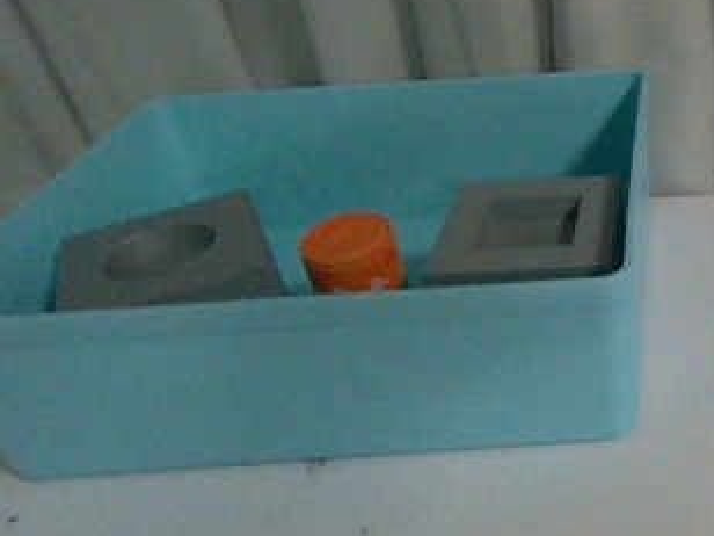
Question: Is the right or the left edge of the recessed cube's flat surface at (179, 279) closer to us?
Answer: The right edge.

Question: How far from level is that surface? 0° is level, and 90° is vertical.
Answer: 1°.

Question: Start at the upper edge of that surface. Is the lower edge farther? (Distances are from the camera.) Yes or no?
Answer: No.

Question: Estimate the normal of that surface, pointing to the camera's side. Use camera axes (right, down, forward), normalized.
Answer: [-0.26, -0.81, -0.53]

